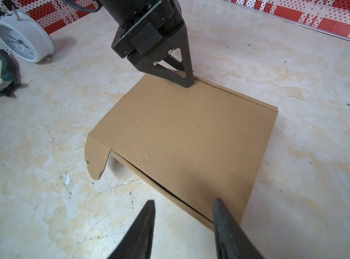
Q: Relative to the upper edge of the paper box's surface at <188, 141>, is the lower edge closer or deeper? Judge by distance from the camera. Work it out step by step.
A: Normal (right, down, forward): [-0.09, -0.47, -0.88]
Result: Closer
